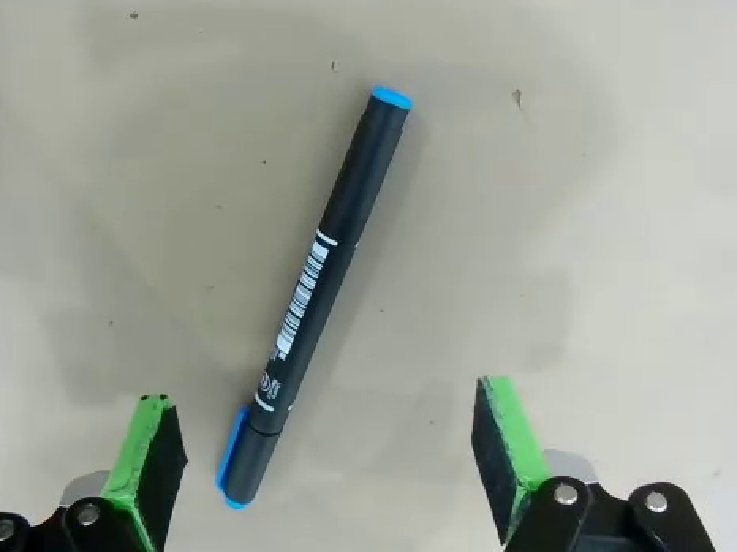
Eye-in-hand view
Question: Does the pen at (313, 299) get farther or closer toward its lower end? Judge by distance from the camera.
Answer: farther

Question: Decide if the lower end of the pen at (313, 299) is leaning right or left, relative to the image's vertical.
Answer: left

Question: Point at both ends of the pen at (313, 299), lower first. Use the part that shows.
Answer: (229, 506) and (396, 92)

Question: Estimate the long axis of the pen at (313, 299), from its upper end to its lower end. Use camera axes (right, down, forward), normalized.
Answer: (-0.37, 0.84, 0.39)

